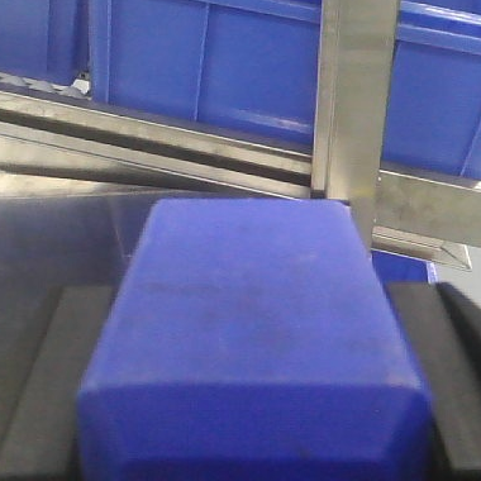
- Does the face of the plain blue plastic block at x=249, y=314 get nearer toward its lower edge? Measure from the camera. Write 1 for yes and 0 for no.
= 1
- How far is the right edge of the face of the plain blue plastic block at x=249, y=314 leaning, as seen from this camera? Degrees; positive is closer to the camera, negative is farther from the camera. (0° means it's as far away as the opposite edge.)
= 1
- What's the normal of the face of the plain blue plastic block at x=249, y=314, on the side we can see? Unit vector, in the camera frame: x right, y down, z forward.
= x=-0.02, y=-0.86, z=-0.50
